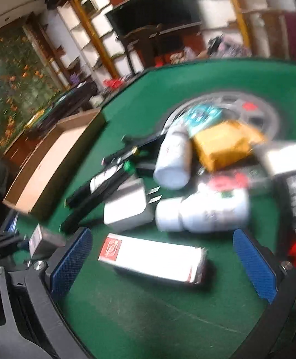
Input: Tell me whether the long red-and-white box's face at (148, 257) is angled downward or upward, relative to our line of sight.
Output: upward
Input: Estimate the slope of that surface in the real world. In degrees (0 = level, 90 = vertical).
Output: 1°
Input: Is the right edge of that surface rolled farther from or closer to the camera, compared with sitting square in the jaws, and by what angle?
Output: closer to the camera by 22°
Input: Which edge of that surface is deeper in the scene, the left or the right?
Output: the left edge
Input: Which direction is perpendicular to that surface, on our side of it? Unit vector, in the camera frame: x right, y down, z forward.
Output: (-0.42, -0.60, -0.68)
